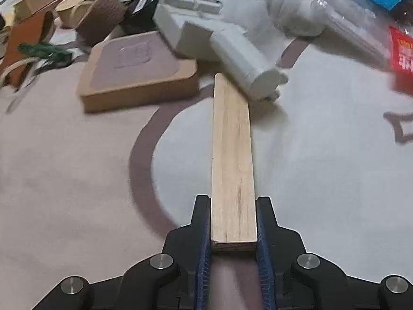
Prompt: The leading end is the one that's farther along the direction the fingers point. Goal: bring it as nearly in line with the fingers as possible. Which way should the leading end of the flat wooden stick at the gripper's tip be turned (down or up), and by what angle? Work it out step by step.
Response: Ends: upper <230, 73>; lower <234, 251>
Axis, lower to upper (right, down, forward): [0.04, -0.80, 0.59]
Fingers: [0.08, -0.33, 0.94]
Result: turn it 34 deg down

